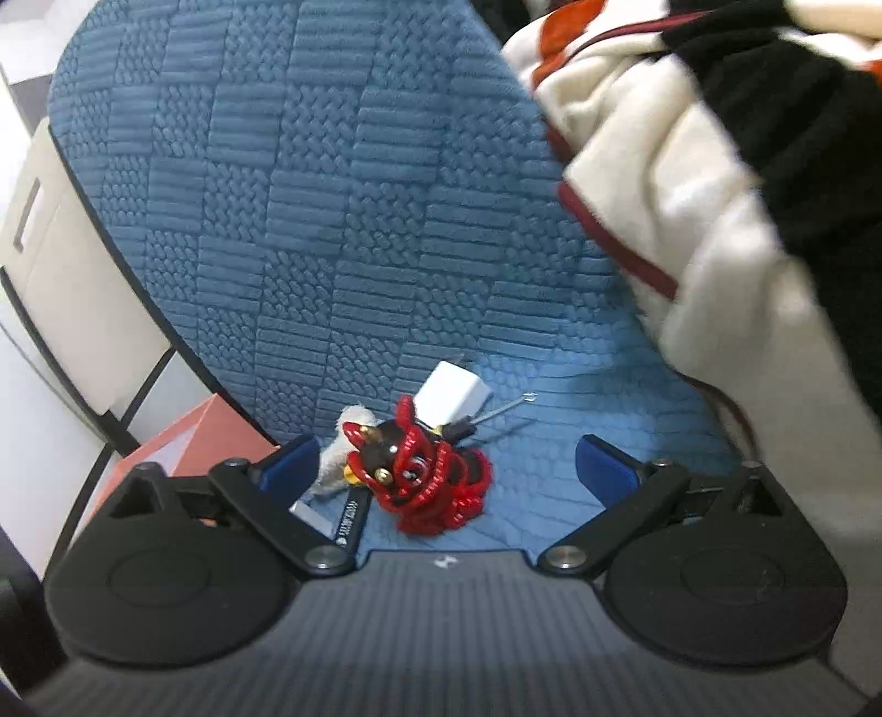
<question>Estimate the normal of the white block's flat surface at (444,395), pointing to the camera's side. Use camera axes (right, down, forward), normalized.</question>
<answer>[-0.54, -0.55, -0.63]</answer>
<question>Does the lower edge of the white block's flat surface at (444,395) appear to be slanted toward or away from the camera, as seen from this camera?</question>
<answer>toward</answer>
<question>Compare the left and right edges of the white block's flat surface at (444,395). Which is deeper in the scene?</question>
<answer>left</answer>
